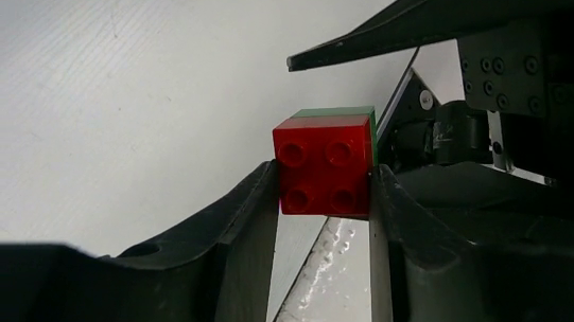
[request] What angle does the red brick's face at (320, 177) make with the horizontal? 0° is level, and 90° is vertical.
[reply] 50 deg.
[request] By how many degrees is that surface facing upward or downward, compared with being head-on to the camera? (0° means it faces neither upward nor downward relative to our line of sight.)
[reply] 17 deg down.
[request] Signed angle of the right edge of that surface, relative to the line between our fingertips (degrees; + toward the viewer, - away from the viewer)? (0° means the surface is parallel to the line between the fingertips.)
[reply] 7
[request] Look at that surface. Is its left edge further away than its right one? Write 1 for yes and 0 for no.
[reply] 1
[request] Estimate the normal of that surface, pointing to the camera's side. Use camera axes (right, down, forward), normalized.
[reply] (-0.24, 0.26, -0.94)
